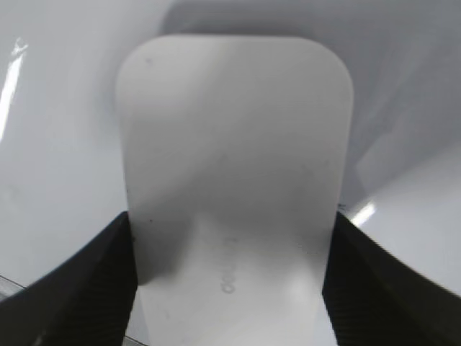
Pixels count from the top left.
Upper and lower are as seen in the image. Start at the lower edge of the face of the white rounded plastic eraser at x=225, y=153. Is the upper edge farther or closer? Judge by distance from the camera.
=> closer
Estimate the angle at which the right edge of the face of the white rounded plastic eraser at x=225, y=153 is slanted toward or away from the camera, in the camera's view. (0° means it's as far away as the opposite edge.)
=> 2 degrees toward
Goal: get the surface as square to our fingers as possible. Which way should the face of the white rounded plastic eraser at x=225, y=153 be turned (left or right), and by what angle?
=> turn it 3 degrees right
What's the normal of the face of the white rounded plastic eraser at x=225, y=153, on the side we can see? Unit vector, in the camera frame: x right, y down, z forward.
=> [-0.03, 0.36, -0.93]
